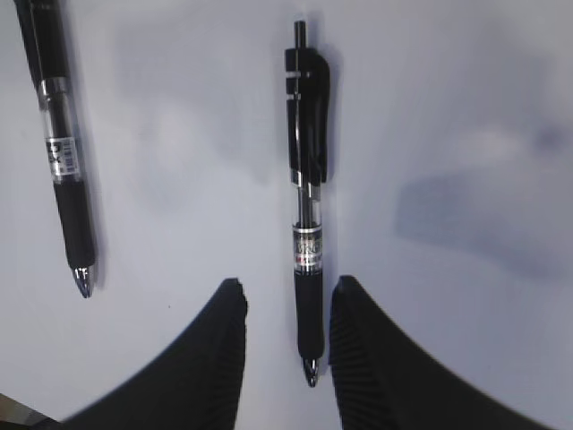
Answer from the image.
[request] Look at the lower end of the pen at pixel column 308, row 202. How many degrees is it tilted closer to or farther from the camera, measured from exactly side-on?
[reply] 21 deg farther
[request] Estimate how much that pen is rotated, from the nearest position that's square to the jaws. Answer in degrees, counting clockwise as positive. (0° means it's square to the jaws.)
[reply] -1
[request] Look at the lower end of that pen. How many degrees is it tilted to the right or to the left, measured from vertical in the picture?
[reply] 0 deg
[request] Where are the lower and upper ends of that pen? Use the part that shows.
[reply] column 308, row 386 and column 307, row 20
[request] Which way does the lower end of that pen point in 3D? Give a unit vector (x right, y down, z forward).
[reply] [0.02, 0.94, 0.33]
